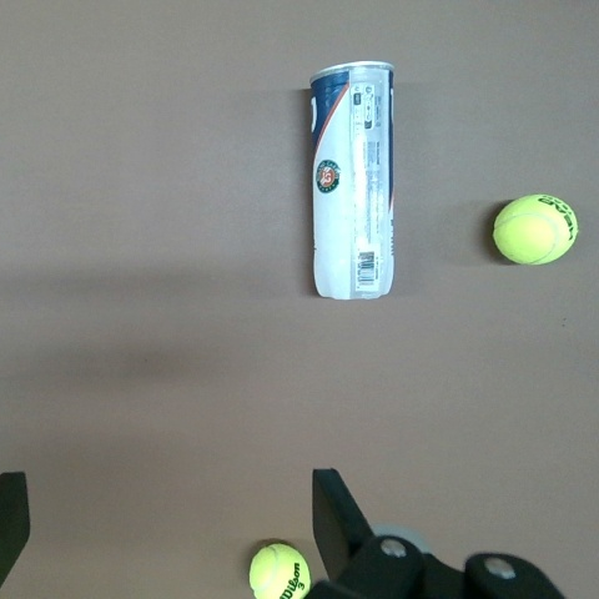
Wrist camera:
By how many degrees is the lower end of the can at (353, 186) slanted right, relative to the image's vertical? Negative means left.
1
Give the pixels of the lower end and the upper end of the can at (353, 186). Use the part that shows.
(354, 298) and (351, 63)
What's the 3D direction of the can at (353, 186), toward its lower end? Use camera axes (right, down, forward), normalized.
x=0.03, y=0.99, z=0.17
